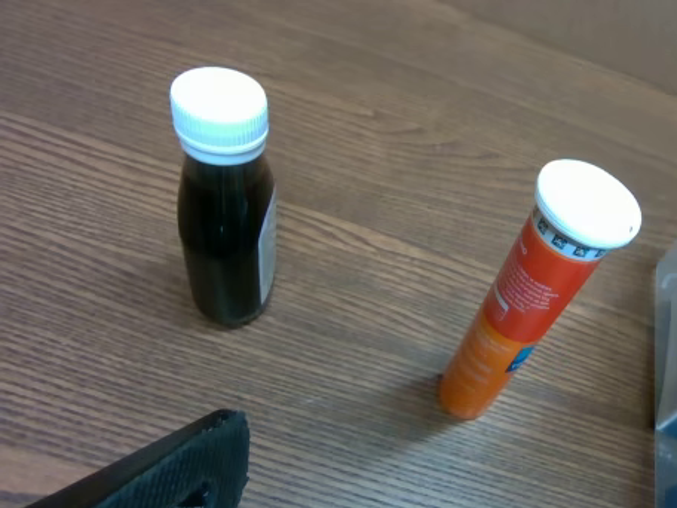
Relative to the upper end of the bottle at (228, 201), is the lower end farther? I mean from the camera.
yes
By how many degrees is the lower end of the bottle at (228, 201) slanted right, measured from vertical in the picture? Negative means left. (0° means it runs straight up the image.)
4
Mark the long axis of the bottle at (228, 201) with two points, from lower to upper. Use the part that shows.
(237, 325) and (218, 68)
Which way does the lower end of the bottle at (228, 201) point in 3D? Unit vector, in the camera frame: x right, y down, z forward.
x=-0.08, y=0.76, z=0.64
